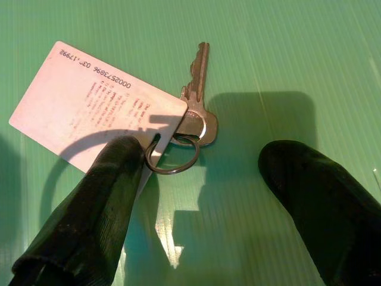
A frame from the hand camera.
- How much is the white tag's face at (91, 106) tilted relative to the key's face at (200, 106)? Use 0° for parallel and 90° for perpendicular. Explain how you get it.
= Normal (right, down, forward): [-0.13, -0.24, -0.96]
Other normal: [0.01, -0.31, -0.95]
Result: 9 degrees
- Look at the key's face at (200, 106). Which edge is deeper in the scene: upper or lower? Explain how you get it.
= Normal (right, down, forward): [0.01, -0.31, -0.95]
Result: upper
